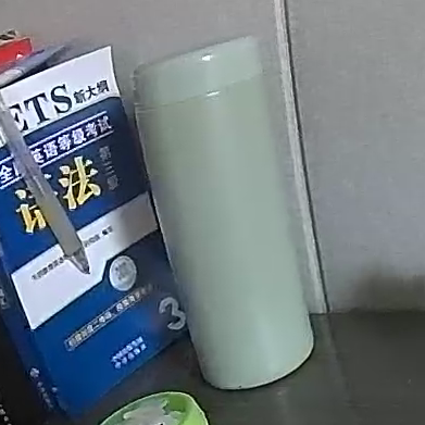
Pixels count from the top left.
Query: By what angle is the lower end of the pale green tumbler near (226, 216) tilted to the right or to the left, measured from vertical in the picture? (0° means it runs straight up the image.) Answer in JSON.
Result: {"direction": "right", "degrees": 12}
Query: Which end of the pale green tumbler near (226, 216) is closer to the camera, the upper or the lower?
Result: upper
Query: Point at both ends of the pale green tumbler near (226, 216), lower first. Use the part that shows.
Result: (266, 383) and (196, 48)
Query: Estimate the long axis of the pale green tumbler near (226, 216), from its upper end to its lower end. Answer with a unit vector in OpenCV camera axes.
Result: x=0.25, y=0.93, z=0.27
